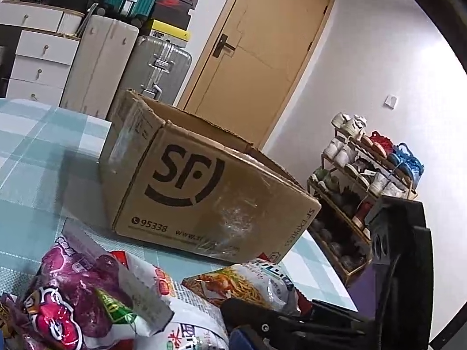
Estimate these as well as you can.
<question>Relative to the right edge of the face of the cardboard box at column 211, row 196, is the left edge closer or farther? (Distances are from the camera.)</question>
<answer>closer</answer>
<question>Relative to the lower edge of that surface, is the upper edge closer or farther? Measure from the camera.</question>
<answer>closer</answer>
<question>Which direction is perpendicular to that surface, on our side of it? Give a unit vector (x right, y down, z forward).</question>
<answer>(0.41, 0.45, -0.79)</answer>
